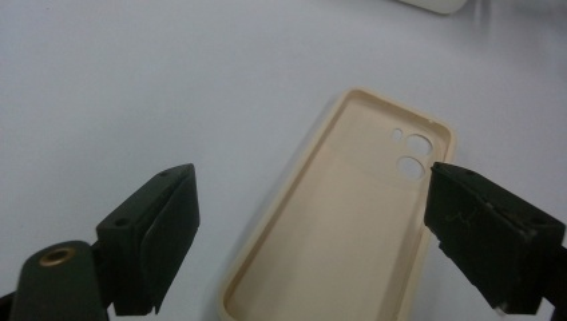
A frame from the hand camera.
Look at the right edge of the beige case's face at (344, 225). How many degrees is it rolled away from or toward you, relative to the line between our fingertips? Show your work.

Normal (right, down, forward): [0.09, -0.53, -0.84]
Line between the fingertips: [1.00, 0.00, 0.00]
Result: 5° away from me

